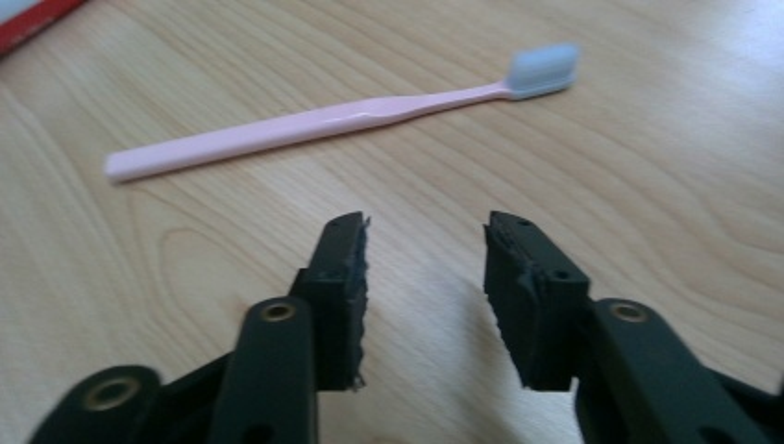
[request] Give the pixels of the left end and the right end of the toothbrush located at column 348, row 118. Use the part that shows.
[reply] column 104, row 169 and column 579, row 71
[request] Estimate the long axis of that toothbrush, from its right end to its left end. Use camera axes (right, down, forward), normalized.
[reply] [-0.98, 0.21, -0.04]
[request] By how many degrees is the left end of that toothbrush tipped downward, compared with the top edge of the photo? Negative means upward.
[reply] 12
